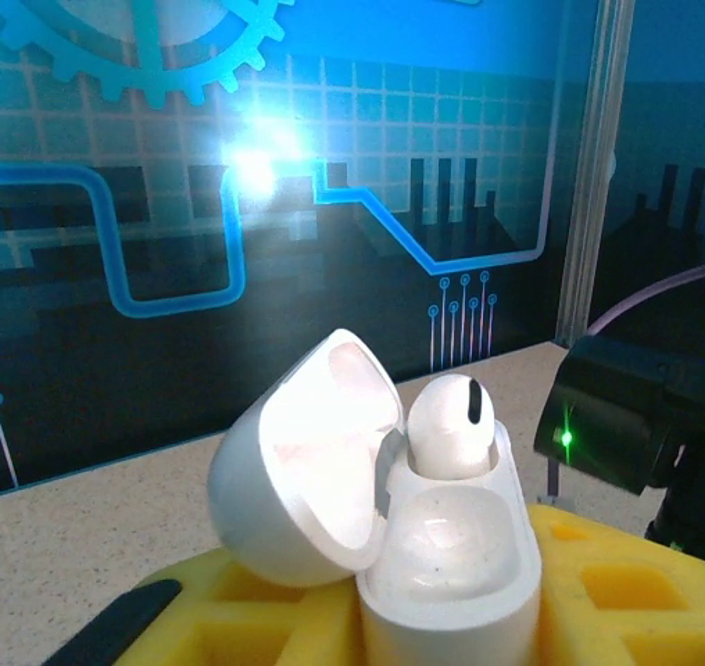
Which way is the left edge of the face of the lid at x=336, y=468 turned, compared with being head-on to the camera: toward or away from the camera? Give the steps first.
Normal (right, down, forward): [0.78, -0.52, -0.34]
Result: Toward
